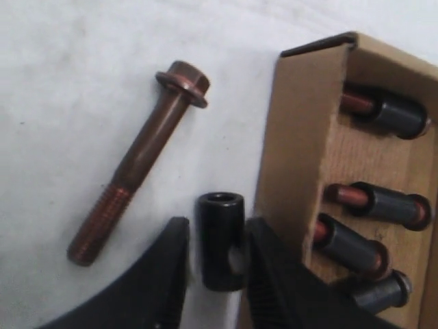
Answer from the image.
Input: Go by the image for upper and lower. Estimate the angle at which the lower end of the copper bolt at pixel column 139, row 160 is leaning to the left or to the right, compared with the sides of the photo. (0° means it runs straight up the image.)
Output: left by 31 degrees
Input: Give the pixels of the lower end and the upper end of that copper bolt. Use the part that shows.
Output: column 76, row 263 and column 194, row 67
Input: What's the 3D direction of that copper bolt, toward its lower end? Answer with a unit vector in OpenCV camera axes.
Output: x=-0.49, y=0.87, z=-0.08
